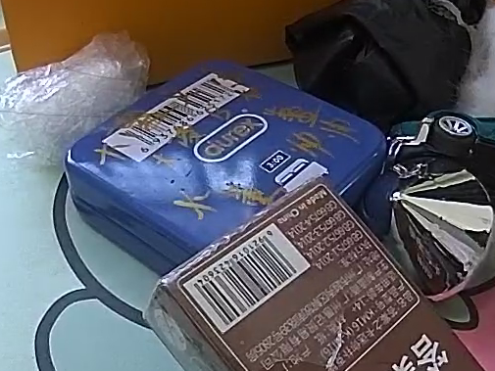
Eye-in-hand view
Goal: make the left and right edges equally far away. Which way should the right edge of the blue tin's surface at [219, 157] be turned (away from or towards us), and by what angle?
turn it 4° away from us
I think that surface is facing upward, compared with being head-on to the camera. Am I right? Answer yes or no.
yes
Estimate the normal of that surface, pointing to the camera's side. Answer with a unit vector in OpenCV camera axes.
x=-0.02, y=-0.72, z=-0.69
